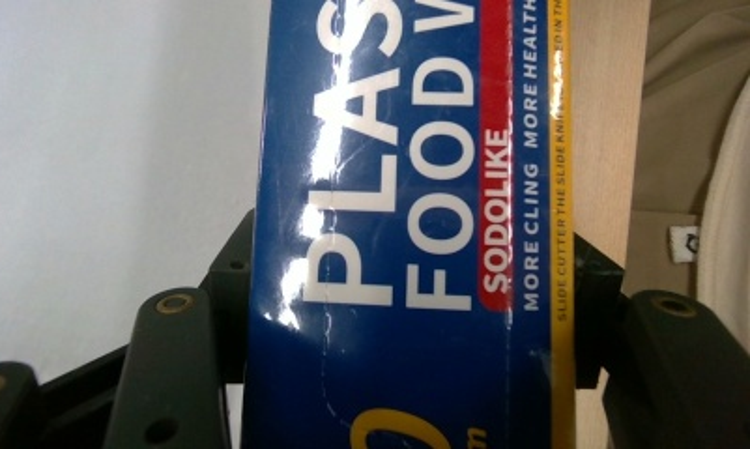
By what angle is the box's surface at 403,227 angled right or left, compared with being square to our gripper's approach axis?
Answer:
Left by 7 degrees.
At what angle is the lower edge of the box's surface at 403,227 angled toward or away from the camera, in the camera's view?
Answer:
Toward the camera by 7 degrees.
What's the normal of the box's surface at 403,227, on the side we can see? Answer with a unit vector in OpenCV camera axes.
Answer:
(-0.06, -0.13, -0.99)
